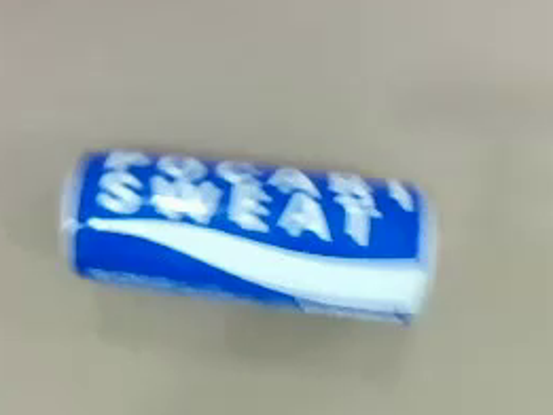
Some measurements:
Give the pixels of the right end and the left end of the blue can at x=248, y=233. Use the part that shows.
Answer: x=434, y=257 and x=61, y=211
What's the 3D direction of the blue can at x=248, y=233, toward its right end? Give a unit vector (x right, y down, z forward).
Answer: x=0.99, y=0.12, z=0.01
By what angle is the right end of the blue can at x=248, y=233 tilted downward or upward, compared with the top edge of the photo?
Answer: 7 deg down
